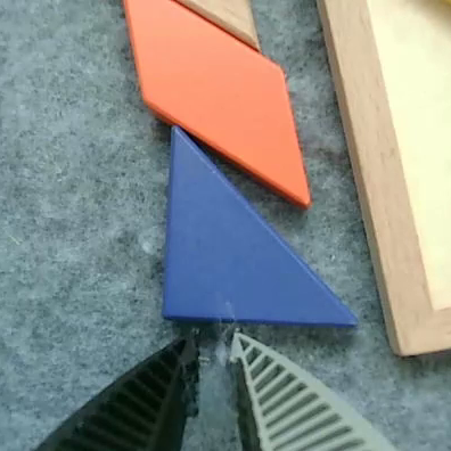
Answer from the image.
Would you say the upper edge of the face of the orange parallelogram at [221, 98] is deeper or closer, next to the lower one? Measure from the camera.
deeper
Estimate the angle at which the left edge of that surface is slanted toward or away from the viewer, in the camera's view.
away by 4 degrees
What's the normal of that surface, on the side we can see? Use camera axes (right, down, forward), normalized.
x=-0.06, y=-0.13, z=-0.99
